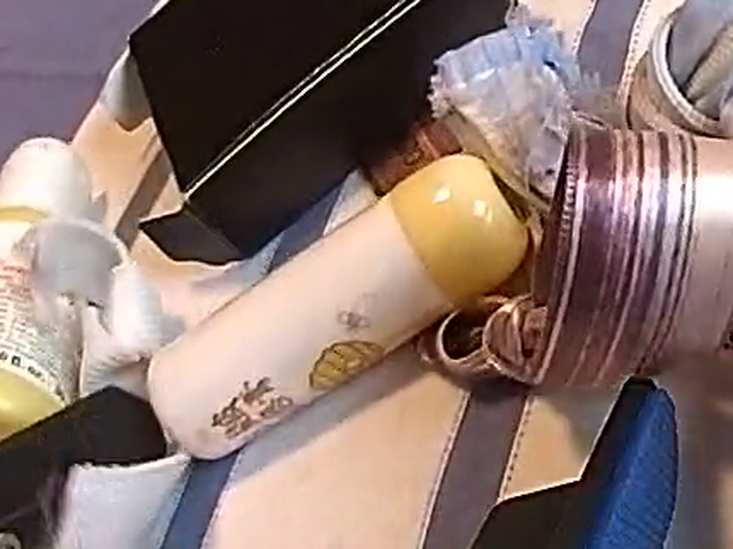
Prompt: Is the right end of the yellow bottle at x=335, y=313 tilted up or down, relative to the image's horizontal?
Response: Up

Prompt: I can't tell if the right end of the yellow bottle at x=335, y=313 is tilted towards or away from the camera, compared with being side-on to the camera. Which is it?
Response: Towards

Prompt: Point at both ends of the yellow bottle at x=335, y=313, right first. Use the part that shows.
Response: x=510, y=201 and x=165, y=427

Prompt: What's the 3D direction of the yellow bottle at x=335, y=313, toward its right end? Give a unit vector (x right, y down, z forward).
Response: (0.81, -0.51, -0.30)

